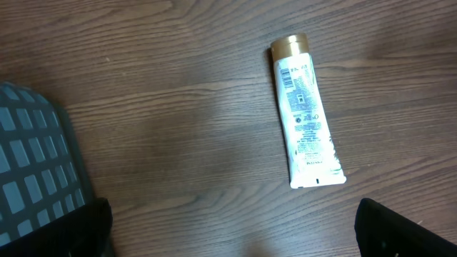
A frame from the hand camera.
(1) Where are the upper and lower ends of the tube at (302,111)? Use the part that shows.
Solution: (285,37) and (318,186)
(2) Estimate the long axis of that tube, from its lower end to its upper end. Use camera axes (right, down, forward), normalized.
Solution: x=-0.27, y=-0.95, z=-0.17
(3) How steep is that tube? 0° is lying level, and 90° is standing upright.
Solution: 5°
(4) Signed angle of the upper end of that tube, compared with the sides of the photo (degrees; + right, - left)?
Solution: -13
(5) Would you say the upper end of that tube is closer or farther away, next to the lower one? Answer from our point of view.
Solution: Closer
